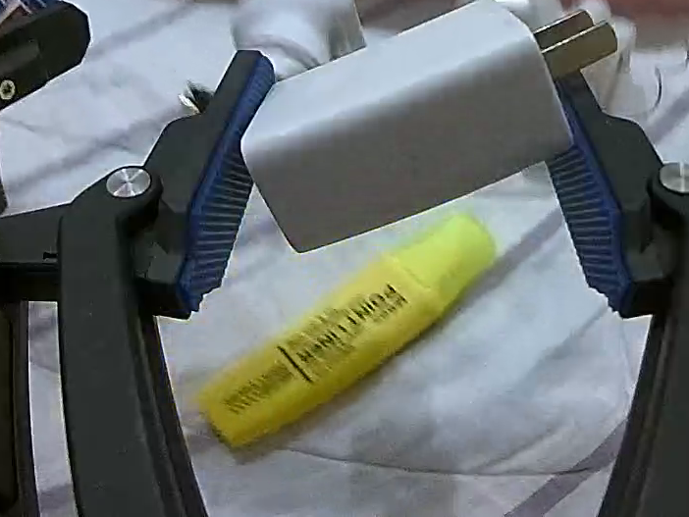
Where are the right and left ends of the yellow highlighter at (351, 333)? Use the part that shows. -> (482, 225) and (210, 425)
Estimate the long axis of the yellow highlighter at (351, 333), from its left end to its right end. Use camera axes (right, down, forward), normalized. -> [0.78, -0.61, 0.14]
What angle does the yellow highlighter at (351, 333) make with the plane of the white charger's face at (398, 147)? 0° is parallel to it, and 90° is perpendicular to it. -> 25°
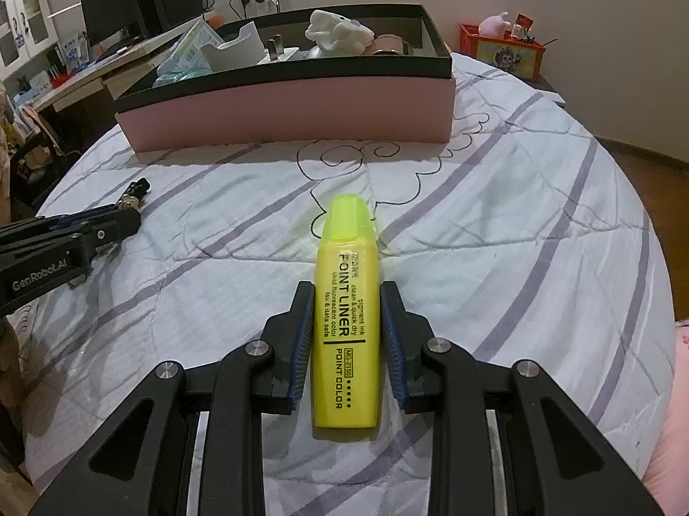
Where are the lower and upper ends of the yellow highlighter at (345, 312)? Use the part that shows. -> (343, 427) and (347, 194)
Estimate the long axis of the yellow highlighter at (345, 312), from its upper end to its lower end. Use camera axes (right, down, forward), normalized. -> [-0.02, 0.88, -0.47]
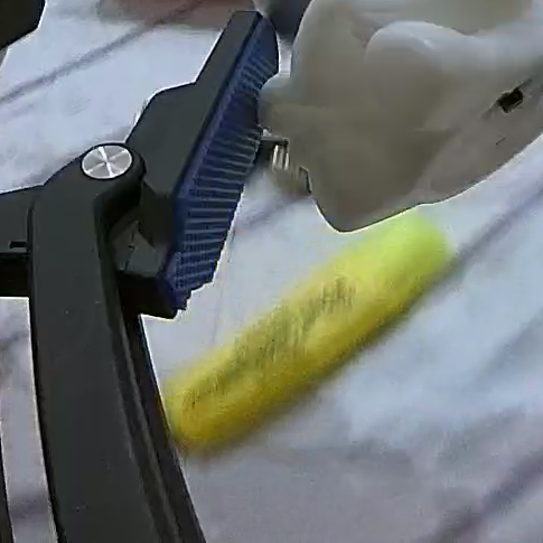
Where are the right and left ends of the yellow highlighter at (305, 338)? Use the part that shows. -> (435, 226) and (169, 438)
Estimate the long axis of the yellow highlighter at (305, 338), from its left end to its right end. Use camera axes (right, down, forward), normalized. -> [0.76, -0.64, 0.11]
